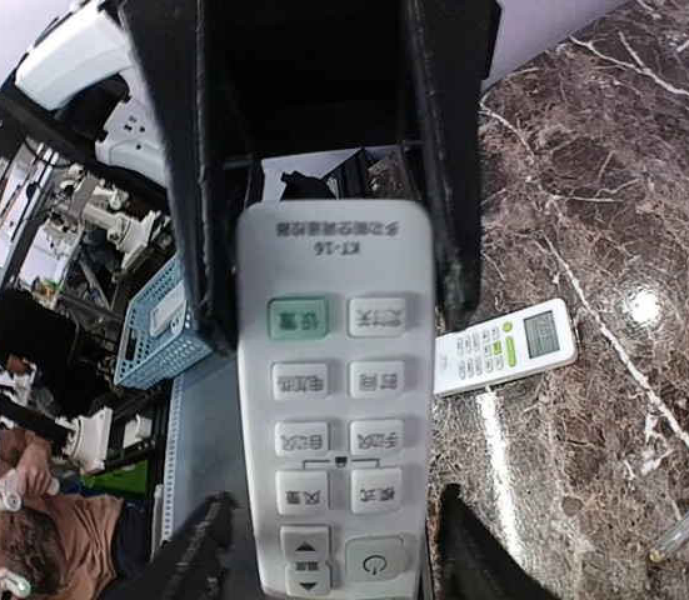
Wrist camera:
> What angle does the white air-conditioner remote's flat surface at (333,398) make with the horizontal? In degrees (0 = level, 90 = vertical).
54 deg
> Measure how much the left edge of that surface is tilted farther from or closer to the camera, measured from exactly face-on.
1 deg closer to the camera
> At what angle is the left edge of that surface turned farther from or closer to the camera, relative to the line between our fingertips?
1 deg closer to the camera
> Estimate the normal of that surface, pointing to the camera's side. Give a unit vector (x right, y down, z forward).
(0.04, 0.07, -1.00)
